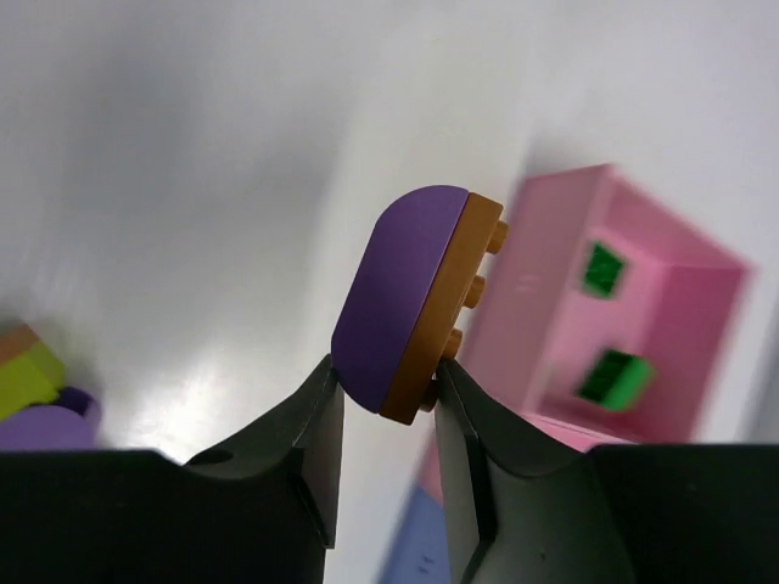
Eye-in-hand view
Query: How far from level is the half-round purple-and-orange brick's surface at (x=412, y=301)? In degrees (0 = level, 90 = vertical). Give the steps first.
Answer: Normal (right, down, forward): [-0.05, 0.04, -1.00]
Up: [0.41, 0.11, -0.90]
Result: 28°.
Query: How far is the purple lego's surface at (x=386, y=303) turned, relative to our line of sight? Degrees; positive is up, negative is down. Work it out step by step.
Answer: Normal (right, down, forward): [-0.07, 0.03, -1.00]
Result: -3
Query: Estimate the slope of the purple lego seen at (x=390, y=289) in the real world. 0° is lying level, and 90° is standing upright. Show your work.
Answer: Ends: upper (x=435, y=177); lower (x=345, y=401)
Axis, lower to upper (right, down, forward): [0.37, -0.93, -0.06]
Up: [0.41, 0.11, -0.90]
Result: 6°.
